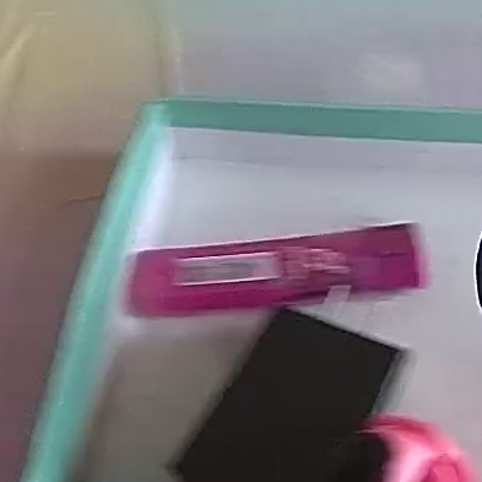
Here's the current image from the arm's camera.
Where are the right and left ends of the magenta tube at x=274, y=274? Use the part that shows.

x=422, y=251 and x=125, y=290

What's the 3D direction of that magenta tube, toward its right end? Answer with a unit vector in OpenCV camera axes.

[0.99, -0.12, -0.05]

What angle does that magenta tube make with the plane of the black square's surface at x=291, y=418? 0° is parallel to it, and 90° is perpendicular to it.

2°.

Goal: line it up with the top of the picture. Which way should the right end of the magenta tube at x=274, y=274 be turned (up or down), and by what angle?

Turn it 8° down.

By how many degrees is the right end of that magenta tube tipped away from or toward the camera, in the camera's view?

1° toward.

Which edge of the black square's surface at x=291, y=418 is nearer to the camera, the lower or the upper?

Lower.

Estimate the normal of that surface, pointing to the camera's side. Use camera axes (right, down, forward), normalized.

[-0.07, -0.50, -0.86]

